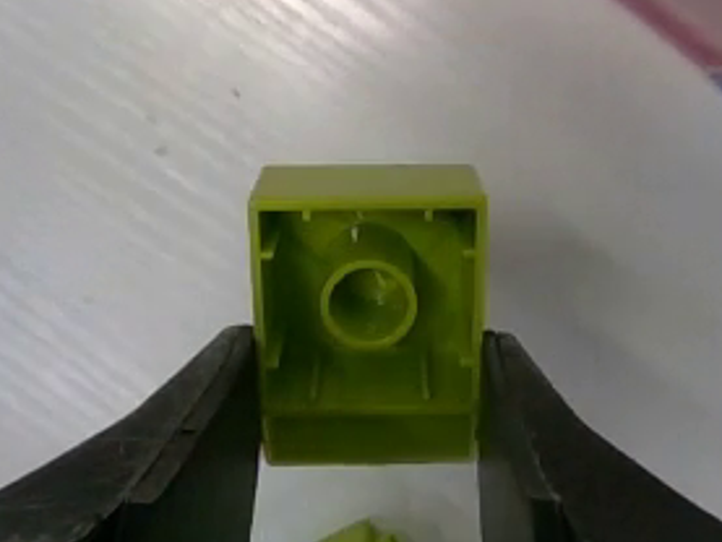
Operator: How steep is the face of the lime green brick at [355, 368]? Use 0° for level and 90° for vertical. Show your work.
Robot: Normal (right, down, forward): [-0.04, 0.26, -0.96]
Up: [-0.06, 0.20, -0.98]
Result: 4 degrees.
